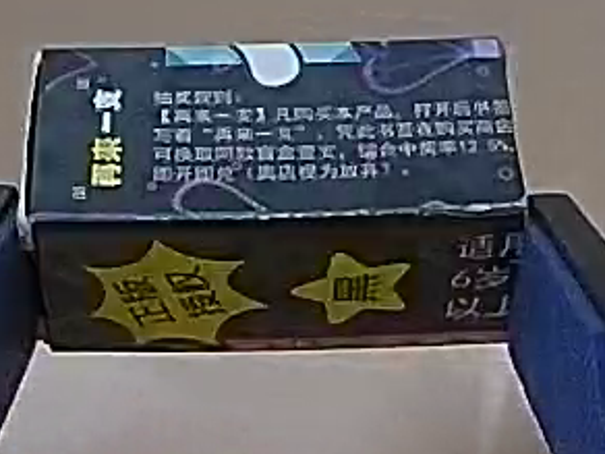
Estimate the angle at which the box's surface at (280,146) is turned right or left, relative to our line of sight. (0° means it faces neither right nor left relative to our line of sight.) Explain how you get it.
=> Normal (right, down, forward): x=0.00, y=-0.59, z=-0.81
Result: 1 deg left
